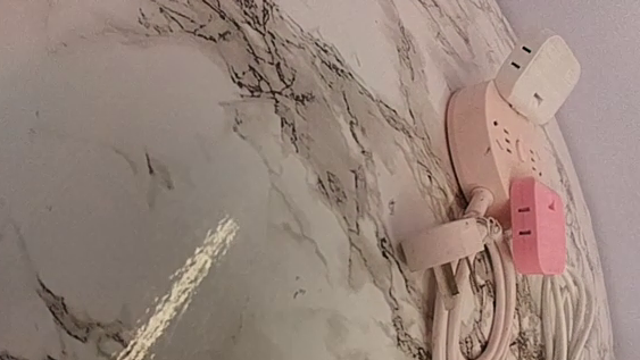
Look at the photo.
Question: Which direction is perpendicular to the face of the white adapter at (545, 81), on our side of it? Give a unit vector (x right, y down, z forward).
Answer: [0.37, 0.63, -0.68]

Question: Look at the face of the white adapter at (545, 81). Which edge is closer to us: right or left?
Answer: left

